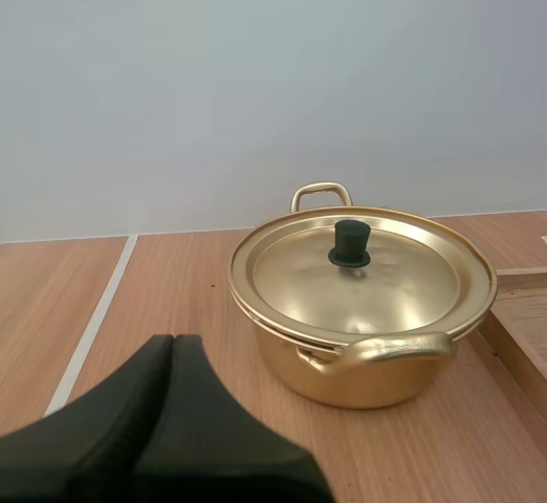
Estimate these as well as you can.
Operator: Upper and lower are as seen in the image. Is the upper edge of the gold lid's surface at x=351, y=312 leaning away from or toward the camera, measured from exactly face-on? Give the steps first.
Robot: Normal (right, down, forward): x=-0.04, y=-0.86, z=-0.51
Result: Away.
